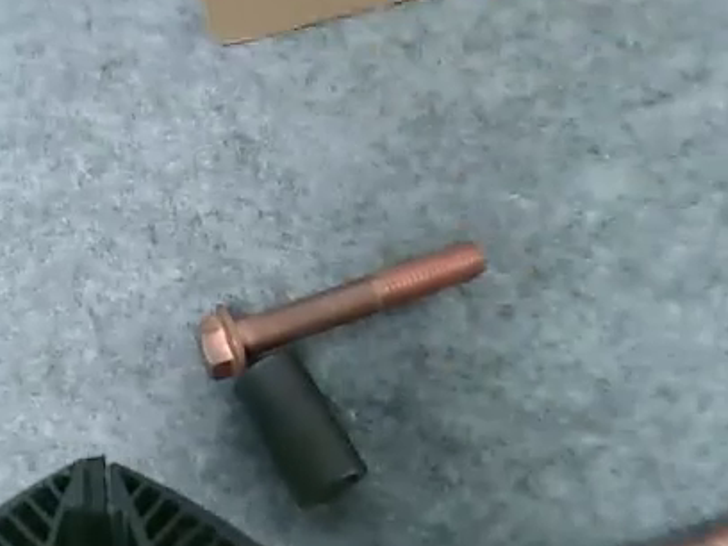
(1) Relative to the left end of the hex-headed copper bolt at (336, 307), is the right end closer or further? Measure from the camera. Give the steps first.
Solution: Ends: right (484, 256); left (201, 353)
Axis, left to right (right, down, forward): [0.90, -0.31, 0.30]
Result: Further
